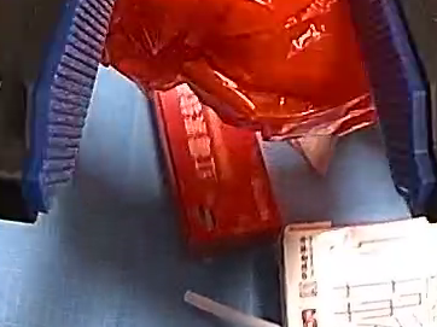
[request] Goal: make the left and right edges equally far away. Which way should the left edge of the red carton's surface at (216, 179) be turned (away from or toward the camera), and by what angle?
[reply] Turn it away from the camera by 5 degrees
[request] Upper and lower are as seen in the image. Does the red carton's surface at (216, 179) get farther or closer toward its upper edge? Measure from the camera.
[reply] Farther
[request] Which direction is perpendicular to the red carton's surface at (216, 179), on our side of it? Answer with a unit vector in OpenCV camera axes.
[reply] (0.08, -0.41, -0.91)
